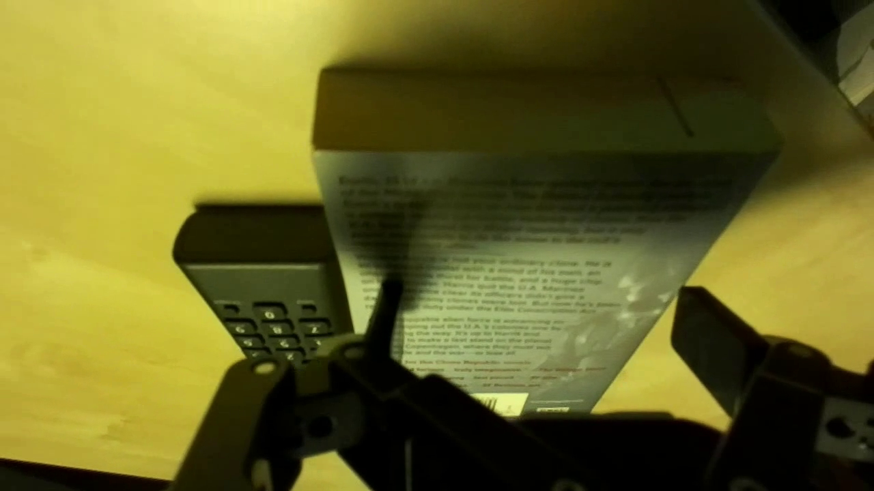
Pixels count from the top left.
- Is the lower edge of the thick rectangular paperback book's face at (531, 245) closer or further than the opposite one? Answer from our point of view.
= further
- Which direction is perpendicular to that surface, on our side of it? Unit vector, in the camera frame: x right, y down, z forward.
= [-0.01, 0.78, -0.62]
